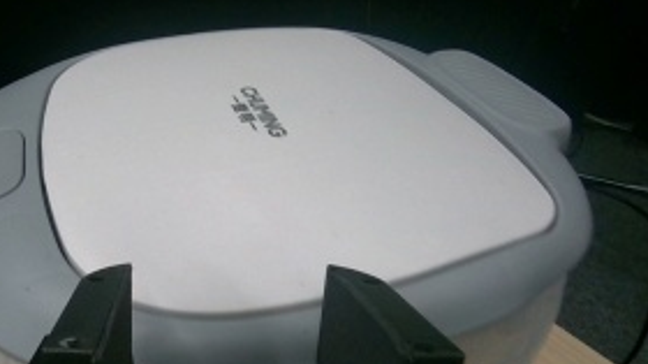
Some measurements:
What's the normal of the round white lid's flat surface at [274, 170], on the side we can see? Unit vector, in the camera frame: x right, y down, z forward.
x=0.15, y=-0.79, z=-0.59

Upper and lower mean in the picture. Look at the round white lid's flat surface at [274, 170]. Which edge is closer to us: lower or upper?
the lower edge

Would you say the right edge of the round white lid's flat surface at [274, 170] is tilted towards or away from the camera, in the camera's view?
away from the camera

